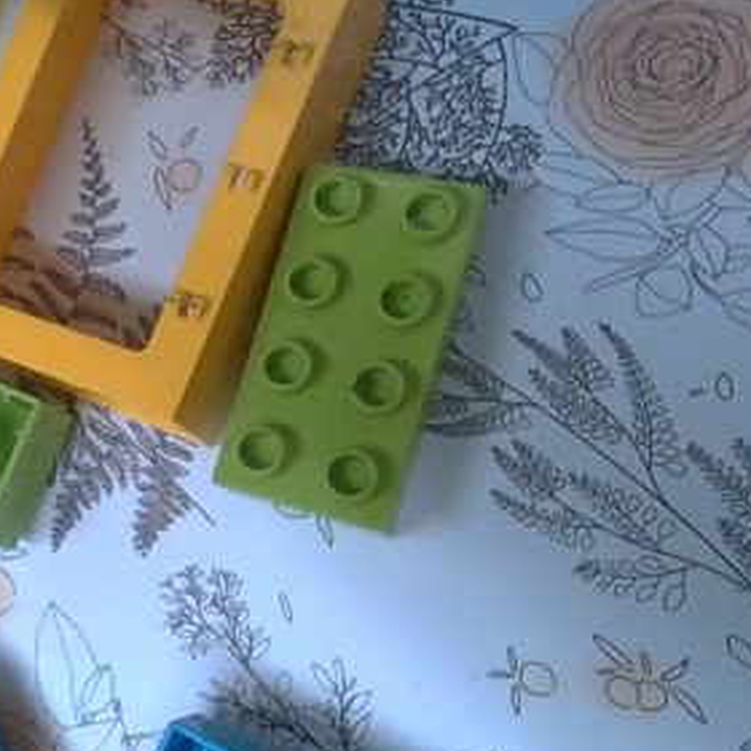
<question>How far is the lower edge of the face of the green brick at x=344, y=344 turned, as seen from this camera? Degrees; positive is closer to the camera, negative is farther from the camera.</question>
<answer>13</answer>
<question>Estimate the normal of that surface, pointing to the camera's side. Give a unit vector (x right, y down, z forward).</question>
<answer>(-0.04, -0.20, -0.98)</answer>
